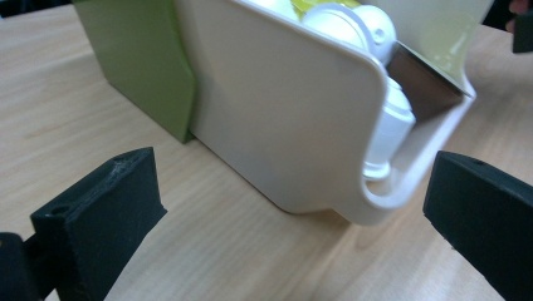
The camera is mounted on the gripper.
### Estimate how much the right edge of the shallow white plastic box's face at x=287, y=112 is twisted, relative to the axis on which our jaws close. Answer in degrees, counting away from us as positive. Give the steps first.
Normal (right, down, forward): (-0.68, 0.54, -0.49)
Line between the fingertips: (1.00, 0.00, 0.00)
Result: -43

